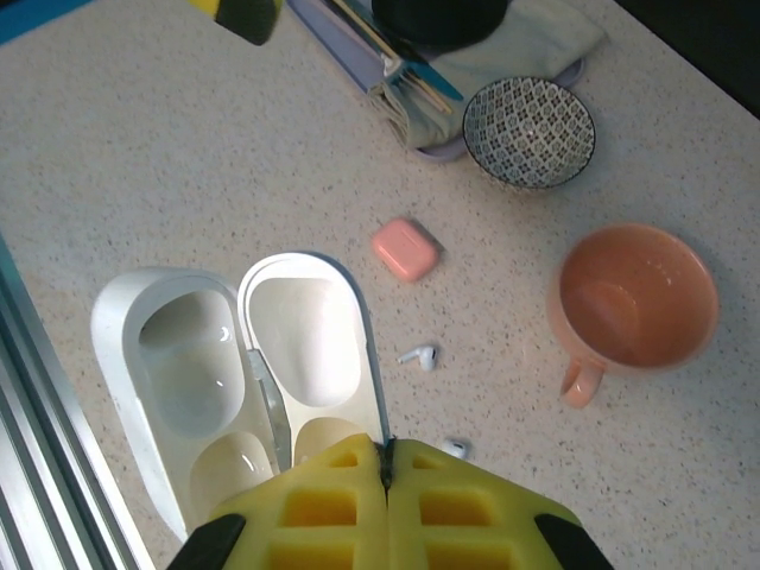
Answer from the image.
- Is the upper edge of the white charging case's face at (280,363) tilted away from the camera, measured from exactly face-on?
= No.
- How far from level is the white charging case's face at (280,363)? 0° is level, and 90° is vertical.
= 41°.
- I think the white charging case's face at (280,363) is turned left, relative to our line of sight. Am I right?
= Yes.
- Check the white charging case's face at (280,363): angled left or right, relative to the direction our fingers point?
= Left.
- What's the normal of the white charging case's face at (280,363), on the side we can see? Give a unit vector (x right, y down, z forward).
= x=-0.21, y=0.34, z=-0.92
